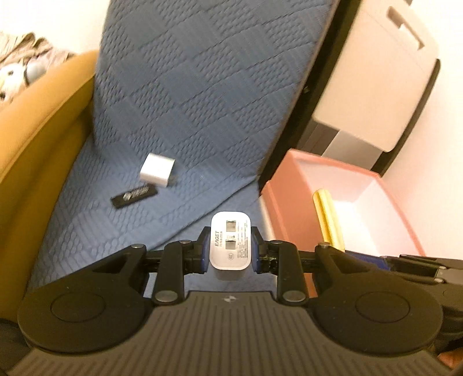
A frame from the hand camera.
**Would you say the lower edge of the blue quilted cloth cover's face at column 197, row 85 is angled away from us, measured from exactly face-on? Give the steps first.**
Normal (right, down, forward): (0.11, 0.63, -0.77)
Result: Yes.

